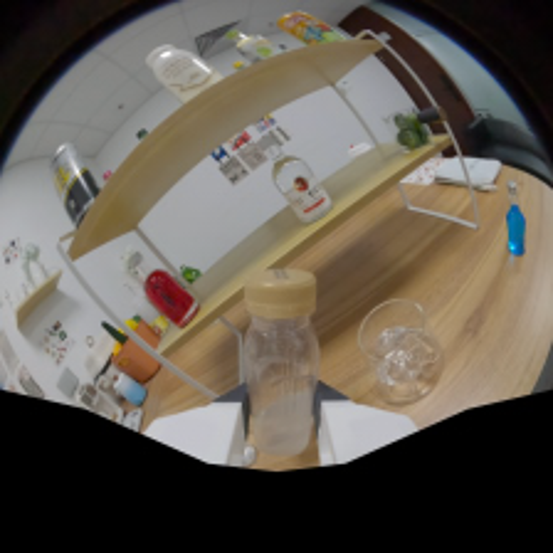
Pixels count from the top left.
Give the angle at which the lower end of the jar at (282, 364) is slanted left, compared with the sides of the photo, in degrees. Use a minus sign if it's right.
-2
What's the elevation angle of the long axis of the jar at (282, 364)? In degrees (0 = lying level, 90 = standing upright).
50°.
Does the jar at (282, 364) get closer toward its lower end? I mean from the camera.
No.
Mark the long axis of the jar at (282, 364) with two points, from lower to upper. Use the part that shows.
(285, 455) and (278, 269)
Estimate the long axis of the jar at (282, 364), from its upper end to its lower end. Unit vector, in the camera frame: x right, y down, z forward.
x=0.04, y=0.99, z=0.09
